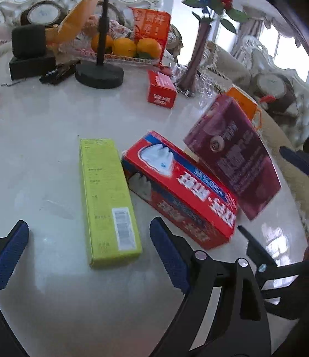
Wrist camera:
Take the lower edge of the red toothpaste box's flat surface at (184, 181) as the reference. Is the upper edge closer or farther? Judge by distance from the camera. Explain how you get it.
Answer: Normal (right, down, forward): [0.33, -0.56, -0.76]
Result: farther
